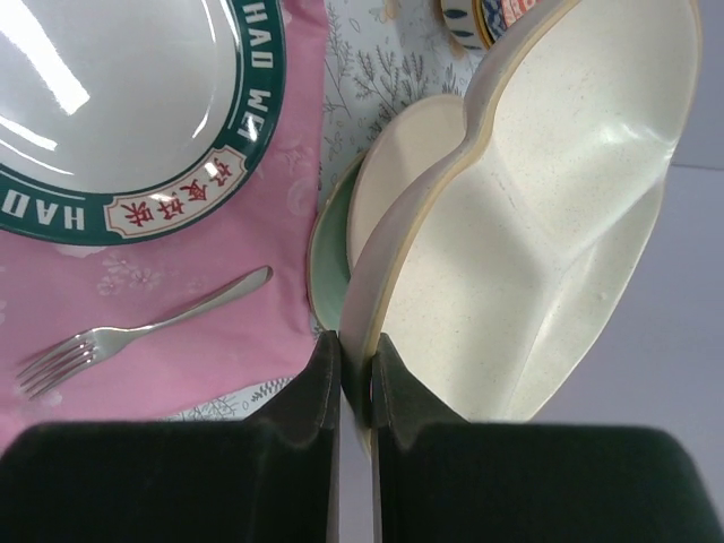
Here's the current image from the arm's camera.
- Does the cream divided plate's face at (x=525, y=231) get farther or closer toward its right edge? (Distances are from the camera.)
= Farther
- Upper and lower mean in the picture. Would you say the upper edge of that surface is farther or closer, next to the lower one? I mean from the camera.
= Closer
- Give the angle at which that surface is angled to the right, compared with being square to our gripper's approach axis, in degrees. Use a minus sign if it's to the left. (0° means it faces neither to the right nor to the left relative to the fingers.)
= 31
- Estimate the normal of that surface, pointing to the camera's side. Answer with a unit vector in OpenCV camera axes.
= [0.46, 0.34, -0.82]
